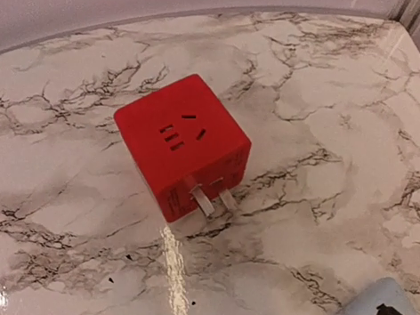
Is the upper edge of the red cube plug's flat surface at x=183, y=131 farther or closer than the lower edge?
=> farther
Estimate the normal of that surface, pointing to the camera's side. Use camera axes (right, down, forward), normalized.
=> [0.00, -0.45, -0.89]
